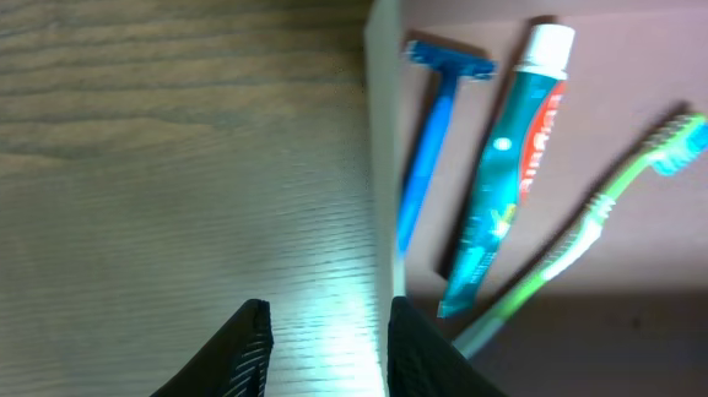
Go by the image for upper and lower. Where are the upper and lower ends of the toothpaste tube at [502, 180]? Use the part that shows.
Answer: [561, 25] and [447, 320]
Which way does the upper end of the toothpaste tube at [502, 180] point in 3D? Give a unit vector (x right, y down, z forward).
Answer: (0.31, -0.93, -0.19)
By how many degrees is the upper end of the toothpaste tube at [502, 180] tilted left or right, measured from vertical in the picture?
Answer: right by 21 degrees
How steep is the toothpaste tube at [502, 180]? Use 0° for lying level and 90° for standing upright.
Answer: 0 degrees
